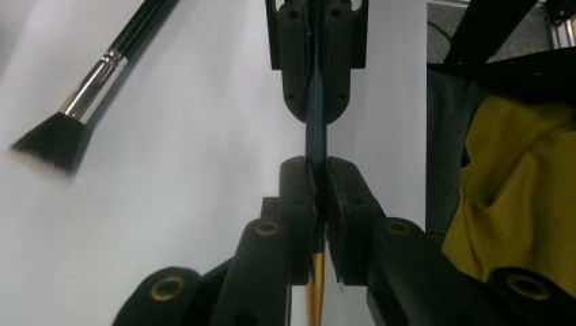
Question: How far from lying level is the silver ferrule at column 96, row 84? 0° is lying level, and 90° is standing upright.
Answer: 1 deg.

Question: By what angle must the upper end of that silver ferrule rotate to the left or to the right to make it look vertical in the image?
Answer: Turn it left by 38 deg.

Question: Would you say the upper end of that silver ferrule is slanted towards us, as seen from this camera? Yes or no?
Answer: No.

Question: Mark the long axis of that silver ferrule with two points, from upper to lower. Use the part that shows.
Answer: column 120, row 53 and column 71, row 117

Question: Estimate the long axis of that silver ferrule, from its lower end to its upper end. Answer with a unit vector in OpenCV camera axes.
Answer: x=0.39, y=-0.86, z=0.32

